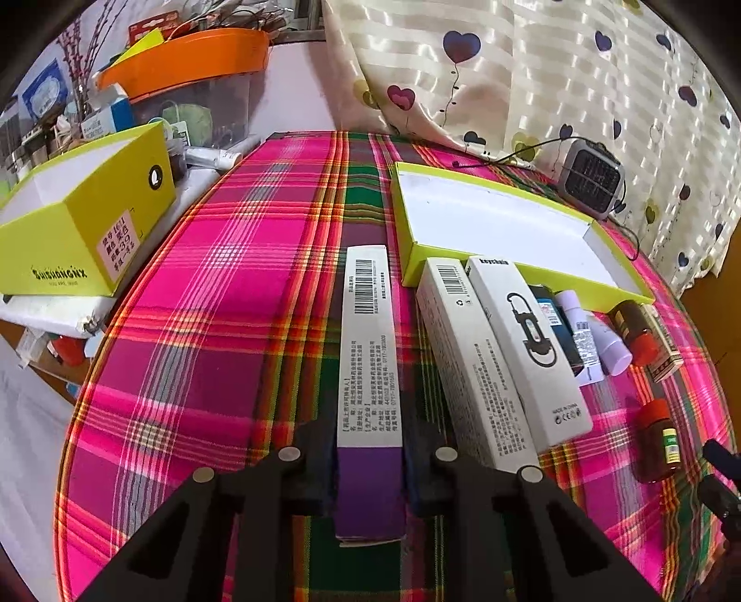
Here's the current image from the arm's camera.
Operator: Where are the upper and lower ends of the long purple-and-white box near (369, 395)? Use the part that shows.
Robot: (366, 244) and (371, 544)
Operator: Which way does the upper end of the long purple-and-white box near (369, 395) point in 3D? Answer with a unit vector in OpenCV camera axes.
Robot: [-0.02, -0.69, 0.72]
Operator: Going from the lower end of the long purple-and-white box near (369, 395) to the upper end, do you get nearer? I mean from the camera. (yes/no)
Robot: no
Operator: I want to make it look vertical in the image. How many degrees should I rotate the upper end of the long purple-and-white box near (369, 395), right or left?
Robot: turn it 1° right
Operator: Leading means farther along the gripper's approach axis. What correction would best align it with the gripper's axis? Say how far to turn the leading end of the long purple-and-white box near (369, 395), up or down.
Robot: turn it 34° down
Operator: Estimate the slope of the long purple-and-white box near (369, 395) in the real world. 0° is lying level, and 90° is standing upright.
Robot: 3°
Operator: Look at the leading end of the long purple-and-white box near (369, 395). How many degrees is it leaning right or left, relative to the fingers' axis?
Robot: 1° left
